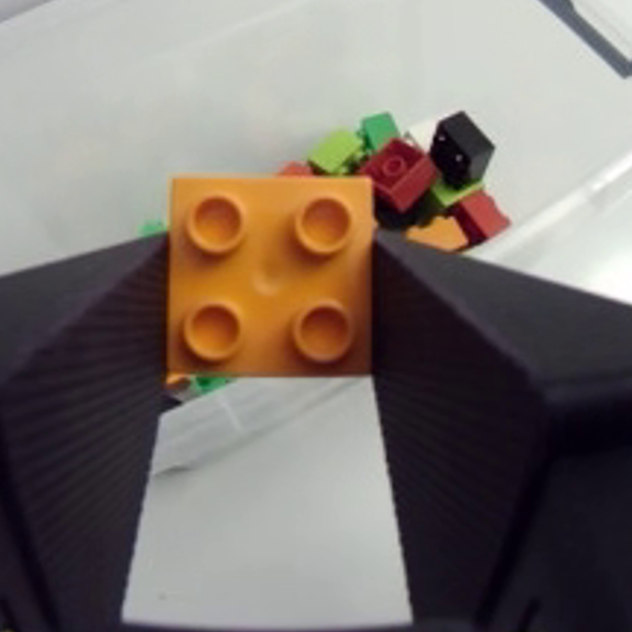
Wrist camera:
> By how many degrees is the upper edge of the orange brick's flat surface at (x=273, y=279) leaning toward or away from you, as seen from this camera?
Toward me by 2°.
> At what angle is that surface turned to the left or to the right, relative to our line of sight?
To the right by 1°.
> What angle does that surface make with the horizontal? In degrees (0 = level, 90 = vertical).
26°.
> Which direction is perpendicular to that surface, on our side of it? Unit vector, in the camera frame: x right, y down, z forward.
(0.08, 0.09, -0.99)
